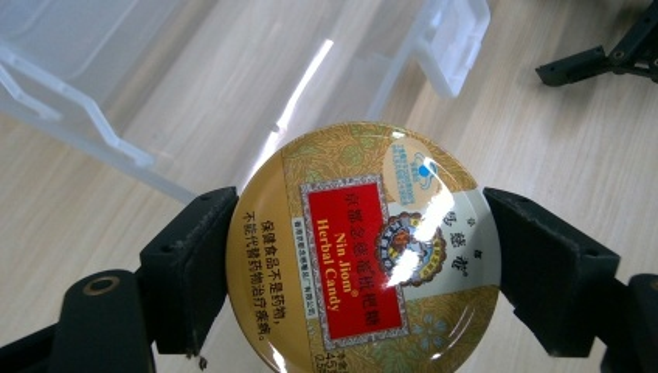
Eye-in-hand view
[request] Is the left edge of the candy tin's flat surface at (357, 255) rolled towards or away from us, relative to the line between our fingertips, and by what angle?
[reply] 1° towards.
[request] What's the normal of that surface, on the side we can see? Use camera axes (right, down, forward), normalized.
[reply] (0.02, -0.12, -0.99)
